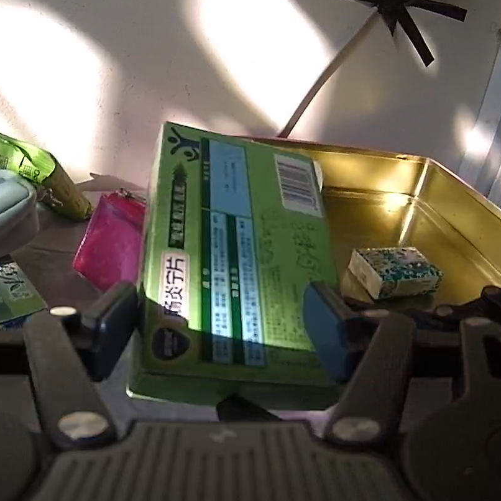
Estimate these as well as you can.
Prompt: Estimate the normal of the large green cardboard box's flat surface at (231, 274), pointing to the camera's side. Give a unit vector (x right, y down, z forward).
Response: x=0.29, y=-0.58, z=-0.76

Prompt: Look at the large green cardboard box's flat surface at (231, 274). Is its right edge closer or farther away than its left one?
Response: farther away

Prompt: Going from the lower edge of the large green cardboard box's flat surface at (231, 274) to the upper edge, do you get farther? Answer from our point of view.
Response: yes

